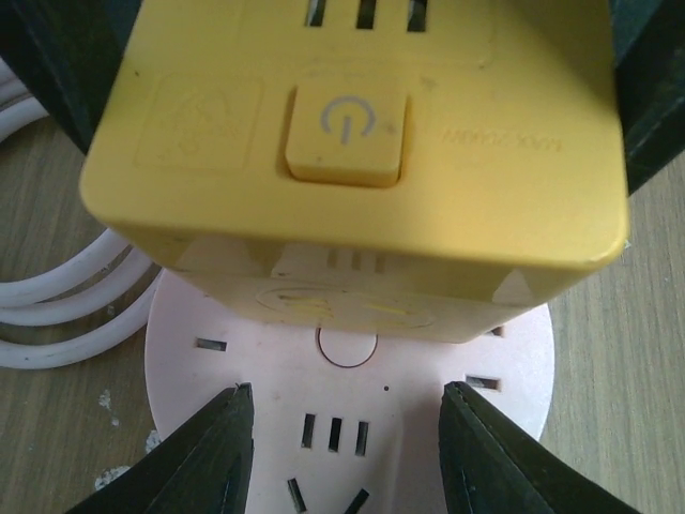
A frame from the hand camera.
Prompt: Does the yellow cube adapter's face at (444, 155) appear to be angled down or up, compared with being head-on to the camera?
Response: up

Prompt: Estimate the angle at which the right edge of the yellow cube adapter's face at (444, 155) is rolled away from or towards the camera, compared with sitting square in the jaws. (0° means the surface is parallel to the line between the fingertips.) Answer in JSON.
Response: {"direction": "towards", "degrees": 1}

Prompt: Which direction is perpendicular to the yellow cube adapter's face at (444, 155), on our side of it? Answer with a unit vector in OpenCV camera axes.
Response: [-0.03, -0.29, -0.96]

